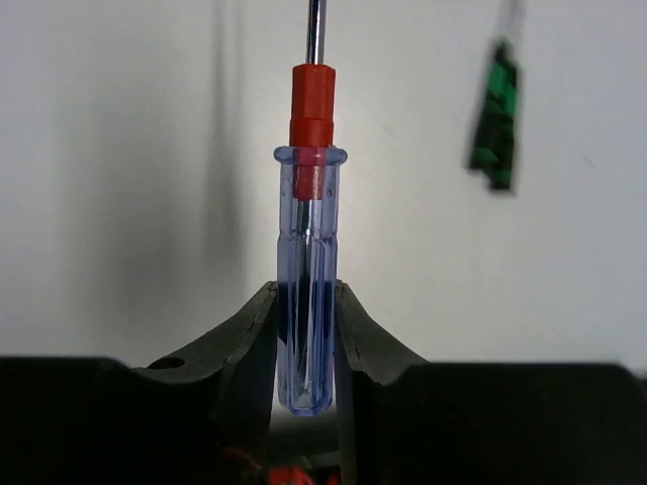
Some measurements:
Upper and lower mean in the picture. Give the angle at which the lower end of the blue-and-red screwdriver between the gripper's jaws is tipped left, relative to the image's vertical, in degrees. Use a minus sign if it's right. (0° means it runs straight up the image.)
1
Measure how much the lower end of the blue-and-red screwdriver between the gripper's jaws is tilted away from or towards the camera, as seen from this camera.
away by 7°
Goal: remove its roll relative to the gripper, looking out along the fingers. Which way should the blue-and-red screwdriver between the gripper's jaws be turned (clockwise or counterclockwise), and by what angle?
turn it counterclockwise by 2°
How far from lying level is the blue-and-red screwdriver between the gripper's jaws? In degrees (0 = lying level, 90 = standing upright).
0°
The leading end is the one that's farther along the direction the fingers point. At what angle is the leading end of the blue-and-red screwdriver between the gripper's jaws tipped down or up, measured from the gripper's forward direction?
up by 49°
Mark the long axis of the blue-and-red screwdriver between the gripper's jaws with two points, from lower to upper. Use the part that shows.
(x=302, y=414) and (x=313, y=0)
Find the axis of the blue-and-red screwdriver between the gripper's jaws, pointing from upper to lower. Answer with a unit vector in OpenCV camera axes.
(-0.03, 0.99, 0.16)
